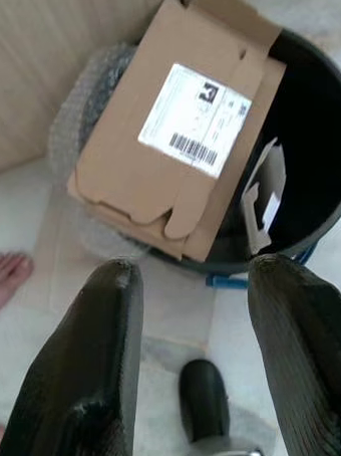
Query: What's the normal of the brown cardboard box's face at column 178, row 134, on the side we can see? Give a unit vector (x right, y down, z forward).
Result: (0.13, -0.24, -0.96)
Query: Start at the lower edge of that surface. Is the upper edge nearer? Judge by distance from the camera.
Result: No.
